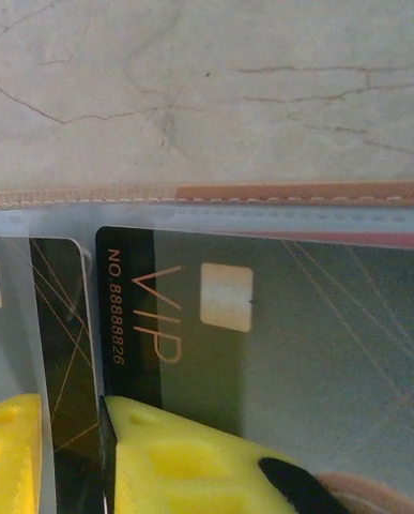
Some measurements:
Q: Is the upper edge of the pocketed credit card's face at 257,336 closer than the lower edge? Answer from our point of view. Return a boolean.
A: true
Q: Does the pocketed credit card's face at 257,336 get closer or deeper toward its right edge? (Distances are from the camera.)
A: closer
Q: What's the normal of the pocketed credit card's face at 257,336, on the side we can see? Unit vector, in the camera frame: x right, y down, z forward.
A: (-0.27, 0.21, -0.94)
